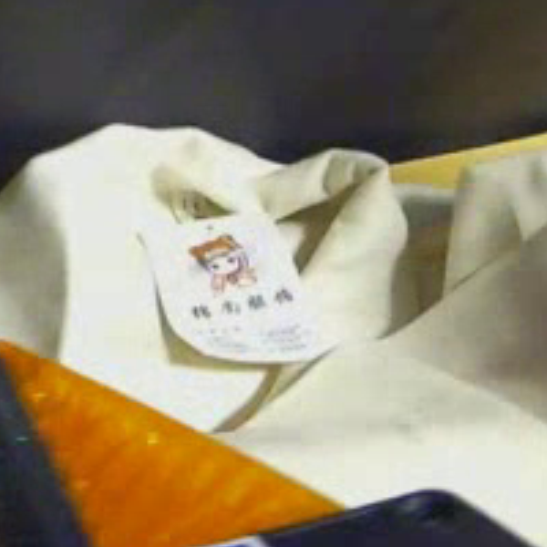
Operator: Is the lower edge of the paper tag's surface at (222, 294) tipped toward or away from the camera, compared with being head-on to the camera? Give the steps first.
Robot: Normal (right, down, forward): (0.56, -0.43, -0.70)
Result: toward
